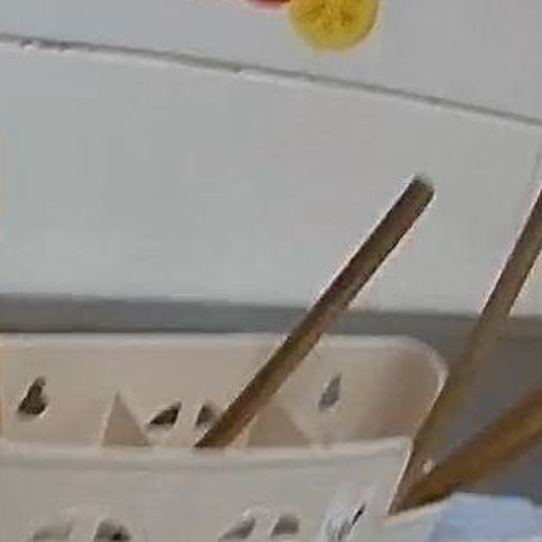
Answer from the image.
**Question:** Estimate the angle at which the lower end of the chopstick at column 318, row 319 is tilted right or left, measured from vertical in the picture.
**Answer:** left by 40 degrees

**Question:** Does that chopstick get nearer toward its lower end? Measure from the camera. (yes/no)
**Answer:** no

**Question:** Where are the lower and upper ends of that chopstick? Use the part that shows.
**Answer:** column 203, row 453 and column 428, row 181

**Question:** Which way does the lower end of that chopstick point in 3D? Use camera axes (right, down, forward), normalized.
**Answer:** [-0.63, 0.76, 0.14]

